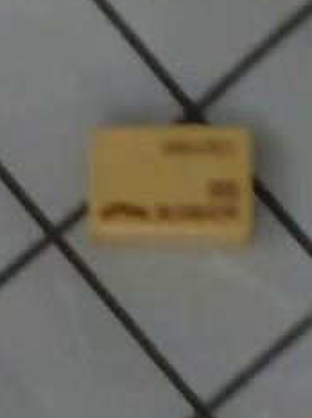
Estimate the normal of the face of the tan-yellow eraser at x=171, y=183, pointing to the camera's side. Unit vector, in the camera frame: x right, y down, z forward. [0.09, -0.22, -0.97]
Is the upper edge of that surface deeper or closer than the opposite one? Deeper.
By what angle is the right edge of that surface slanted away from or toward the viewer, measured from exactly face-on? 6 degrees away.
